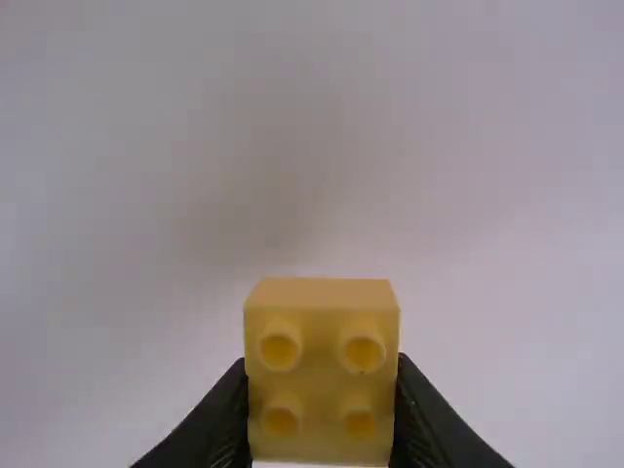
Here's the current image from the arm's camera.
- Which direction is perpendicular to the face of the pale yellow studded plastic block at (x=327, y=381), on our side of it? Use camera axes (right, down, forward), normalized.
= (-0.03, 0.08, -1.00)
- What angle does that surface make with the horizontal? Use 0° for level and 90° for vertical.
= 15 degrees.
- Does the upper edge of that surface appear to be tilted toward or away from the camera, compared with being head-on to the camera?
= Toward the camera.
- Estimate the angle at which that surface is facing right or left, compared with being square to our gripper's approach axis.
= 0 degrees.
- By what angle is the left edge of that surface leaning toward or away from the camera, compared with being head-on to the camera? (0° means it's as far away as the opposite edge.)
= 0 degrees.
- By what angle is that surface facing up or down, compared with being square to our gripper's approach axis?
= Up by 21 degrees.
